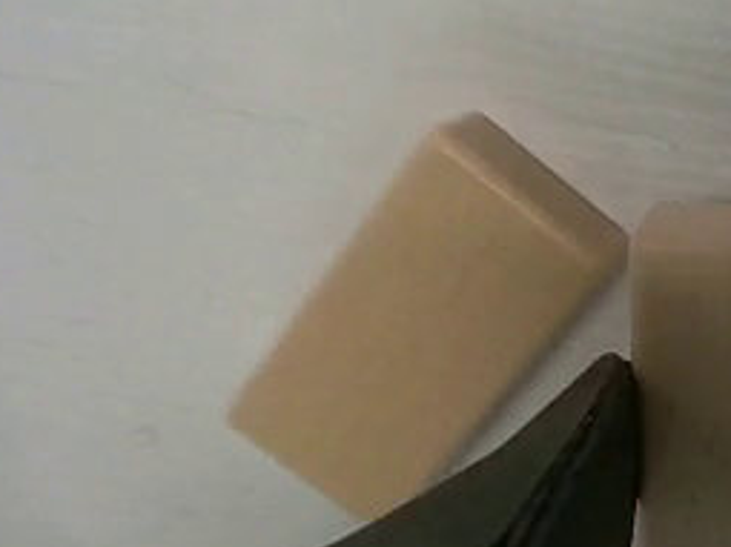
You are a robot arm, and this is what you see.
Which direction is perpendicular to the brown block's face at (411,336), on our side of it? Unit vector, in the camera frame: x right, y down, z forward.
(-0.44, 0.28, -0.85)
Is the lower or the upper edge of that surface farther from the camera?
the lower edge
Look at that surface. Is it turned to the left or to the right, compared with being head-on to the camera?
to the left
